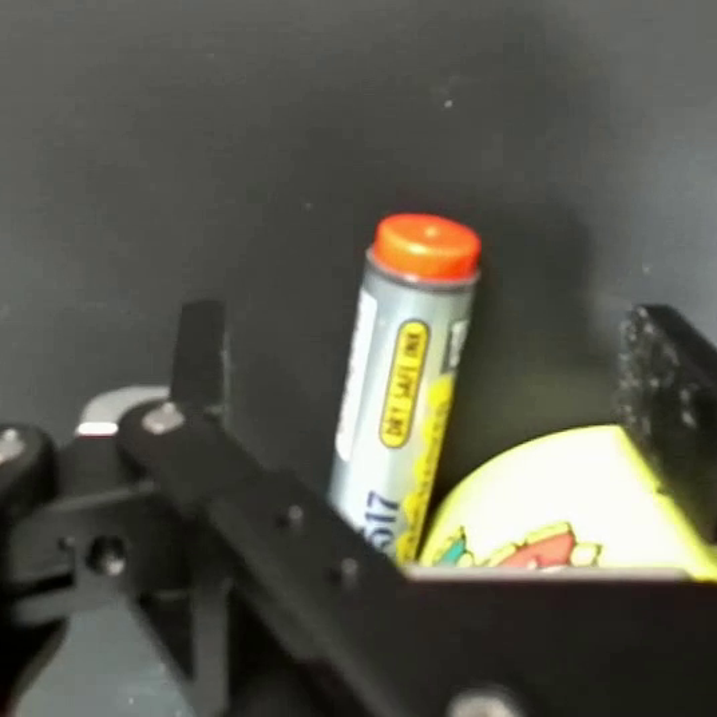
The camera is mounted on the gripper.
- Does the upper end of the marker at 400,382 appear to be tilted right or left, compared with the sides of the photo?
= right
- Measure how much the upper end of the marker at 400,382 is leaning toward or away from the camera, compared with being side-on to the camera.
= 29° toward the camera
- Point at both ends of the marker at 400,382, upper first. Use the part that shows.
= 427,214 and 372,557
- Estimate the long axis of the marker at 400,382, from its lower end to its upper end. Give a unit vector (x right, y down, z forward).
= [0.13, -0.88, -0.45]
